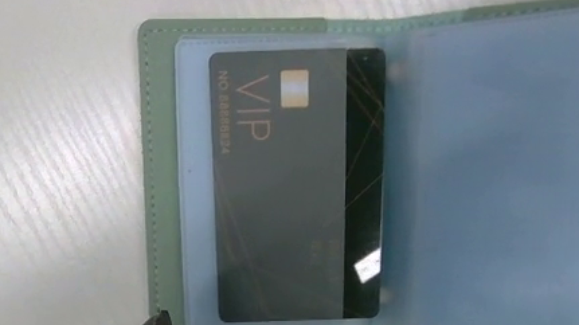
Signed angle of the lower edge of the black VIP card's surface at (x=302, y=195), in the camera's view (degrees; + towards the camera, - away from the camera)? 1
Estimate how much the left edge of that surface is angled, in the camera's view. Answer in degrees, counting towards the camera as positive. 1
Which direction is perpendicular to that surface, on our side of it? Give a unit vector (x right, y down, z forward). [0.00, -0.08, -1.00]
